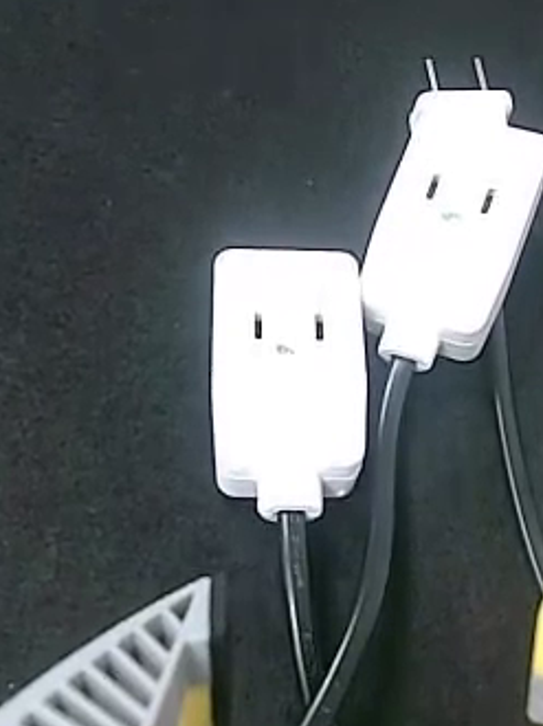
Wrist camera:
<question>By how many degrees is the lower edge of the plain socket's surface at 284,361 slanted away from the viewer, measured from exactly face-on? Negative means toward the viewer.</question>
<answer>-29</answer>
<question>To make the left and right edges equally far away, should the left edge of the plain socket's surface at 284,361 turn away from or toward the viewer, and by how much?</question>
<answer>Turn it 5° away from the viewer</answer>
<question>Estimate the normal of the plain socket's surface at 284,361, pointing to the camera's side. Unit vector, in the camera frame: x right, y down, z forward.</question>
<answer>[0.07, -0.49, -0.87]</answer>
